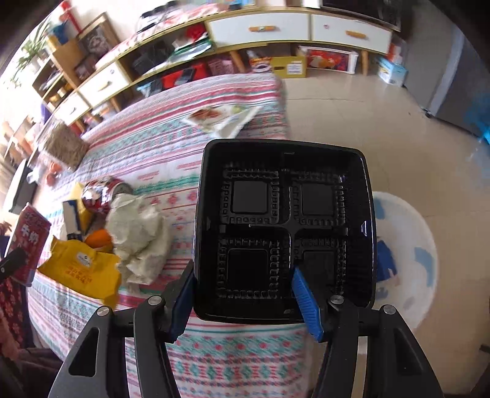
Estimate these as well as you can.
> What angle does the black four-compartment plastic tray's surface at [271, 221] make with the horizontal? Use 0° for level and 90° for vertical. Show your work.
Normal (right, down, forward): x=0.00, y=-0.26, z=-0.97
Up: x=-0.16, y=-0.43, z=-0.89
Result: 14 degrees.
